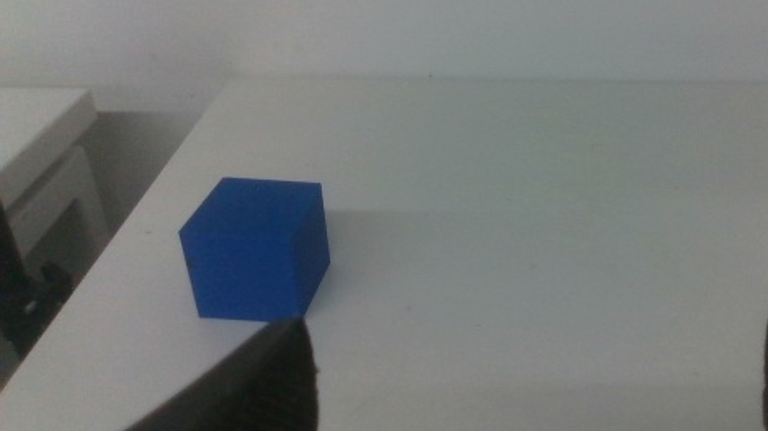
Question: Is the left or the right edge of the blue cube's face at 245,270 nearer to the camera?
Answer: the right edge

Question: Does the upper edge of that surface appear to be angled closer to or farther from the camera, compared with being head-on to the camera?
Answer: closer to the camera

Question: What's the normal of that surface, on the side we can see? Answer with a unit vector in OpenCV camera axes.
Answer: (-0.22, 0.55, -0.81)

